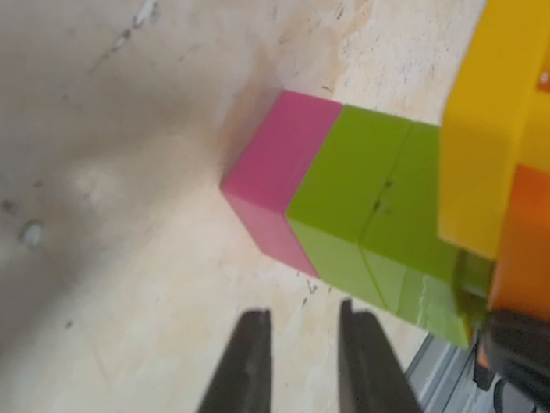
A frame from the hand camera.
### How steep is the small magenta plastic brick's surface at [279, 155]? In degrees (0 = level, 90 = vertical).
89 degrees

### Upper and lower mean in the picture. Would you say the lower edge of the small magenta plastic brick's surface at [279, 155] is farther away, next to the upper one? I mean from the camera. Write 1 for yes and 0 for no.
0

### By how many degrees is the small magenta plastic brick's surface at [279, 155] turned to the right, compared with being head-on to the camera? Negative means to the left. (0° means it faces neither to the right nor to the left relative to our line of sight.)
-23

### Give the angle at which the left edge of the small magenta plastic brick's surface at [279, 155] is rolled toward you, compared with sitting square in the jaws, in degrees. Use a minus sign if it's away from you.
-17

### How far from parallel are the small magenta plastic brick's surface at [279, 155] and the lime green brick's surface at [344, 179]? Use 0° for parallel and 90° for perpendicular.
1 degree

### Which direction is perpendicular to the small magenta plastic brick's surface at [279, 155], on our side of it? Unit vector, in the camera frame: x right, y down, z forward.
(-0.33, -0.48, -0.81)

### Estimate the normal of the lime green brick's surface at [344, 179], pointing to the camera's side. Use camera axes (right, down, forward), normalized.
(-0.33, -0.49, -0.81)

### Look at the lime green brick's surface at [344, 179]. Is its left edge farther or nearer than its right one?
farther

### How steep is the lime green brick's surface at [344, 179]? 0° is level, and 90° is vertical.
89 degrees

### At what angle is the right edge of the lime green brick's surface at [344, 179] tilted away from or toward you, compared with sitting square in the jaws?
17 degrees toward

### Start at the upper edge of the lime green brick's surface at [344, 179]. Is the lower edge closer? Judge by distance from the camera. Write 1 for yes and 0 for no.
1

